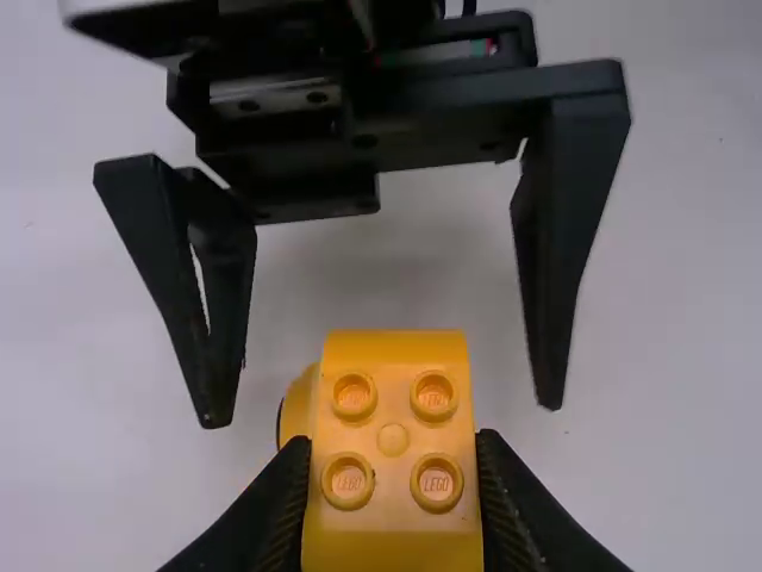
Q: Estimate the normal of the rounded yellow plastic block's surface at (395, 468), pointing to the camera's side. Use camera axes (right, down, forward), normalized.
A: [-0.04, -0.55, -0.83]
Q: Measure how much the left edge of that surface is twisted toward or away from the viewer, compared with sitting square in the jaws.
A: 1° away from the viewer
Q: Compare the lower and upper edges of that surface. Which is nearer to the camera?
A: the lower edge
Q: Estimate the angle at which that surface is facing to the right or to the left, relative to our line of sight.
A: 1° to the left
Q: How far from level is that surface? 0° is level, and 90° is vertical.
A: 4°
